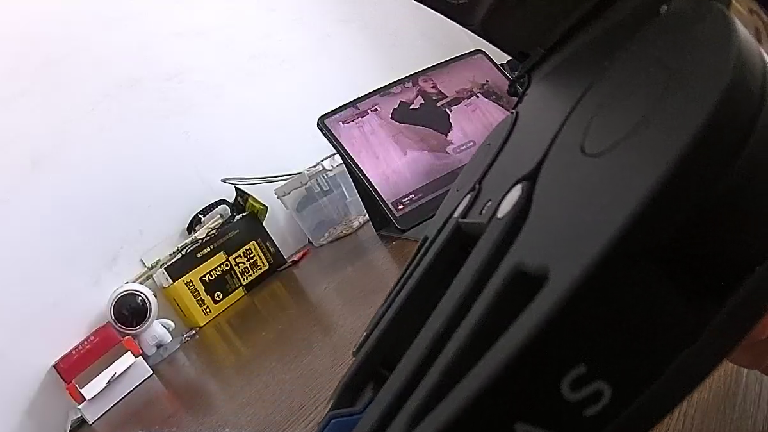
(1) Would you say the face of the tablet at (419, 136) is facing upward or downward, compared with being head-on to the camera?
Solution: up
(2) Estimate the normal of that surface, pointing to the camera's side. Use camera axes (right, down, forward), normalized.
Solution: x=0.05, y=-0.35, z=-0.93
